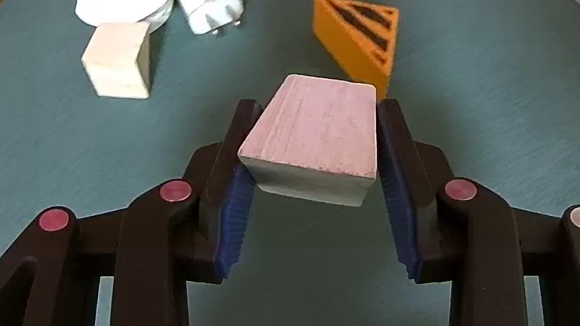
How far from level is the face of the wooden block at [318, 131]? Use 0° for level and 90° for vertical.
25°

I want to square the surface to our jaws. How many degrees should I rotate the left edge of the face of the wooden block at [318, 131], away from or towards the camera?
turn it 2° away from the camera

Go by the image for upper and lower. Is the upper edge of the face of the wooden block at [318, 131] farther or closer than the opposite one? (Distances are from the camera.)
farther

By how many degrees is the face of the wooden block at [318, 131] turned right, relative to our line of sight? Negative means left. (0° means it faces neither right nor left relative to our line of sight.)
4

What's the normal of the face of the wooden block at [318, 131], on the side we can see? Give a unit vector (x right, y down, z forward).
x=0.01, y=-0.75, z=-0.66

